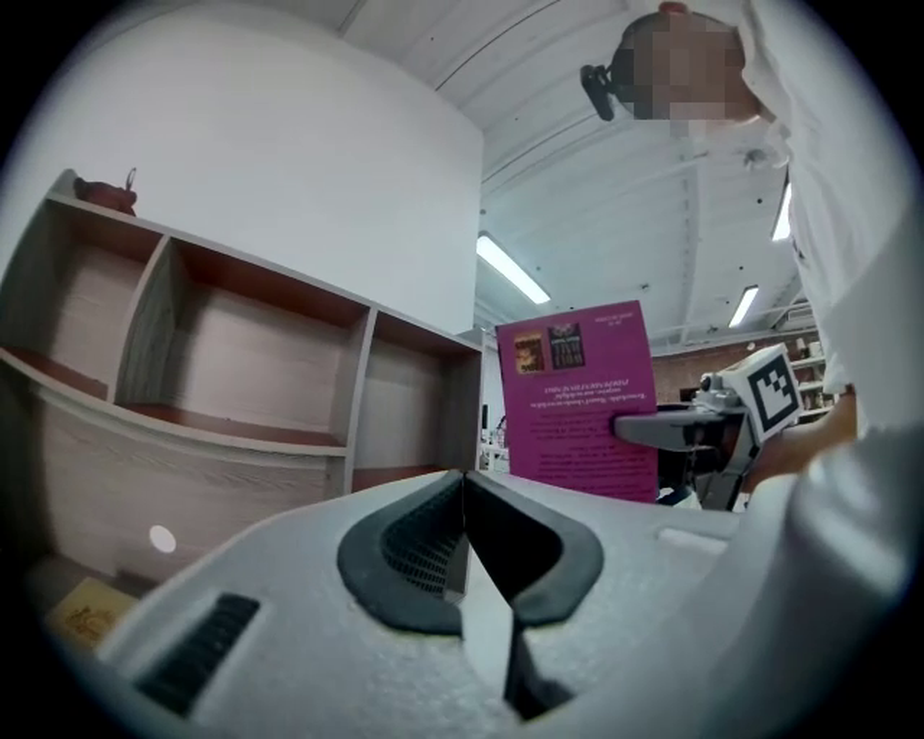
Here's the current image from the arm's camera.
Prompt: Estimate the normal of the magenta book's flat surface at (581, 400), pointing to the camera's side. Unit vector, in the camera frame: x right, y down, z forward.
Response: x=-0.50, y=-0.09, z=-0.86

